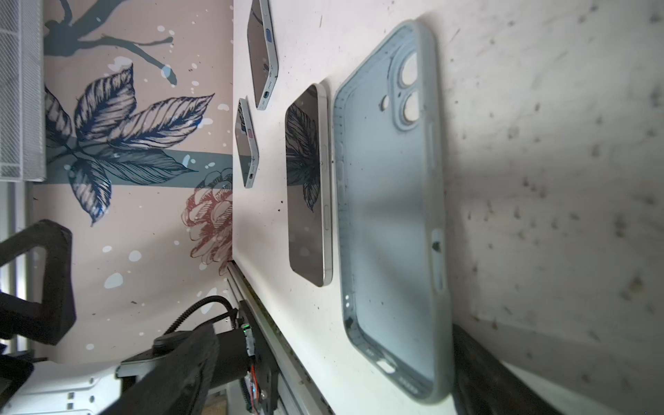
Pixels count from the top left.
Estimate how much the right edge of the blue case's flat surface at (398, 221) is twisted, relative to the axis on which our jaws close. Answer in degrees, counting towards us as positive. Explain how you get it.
Normal (right, down, forward): [-0.87, 0.01, -0.50]
Line between the fingertips: [1.00, 0.00, 0.01]
Result: 61

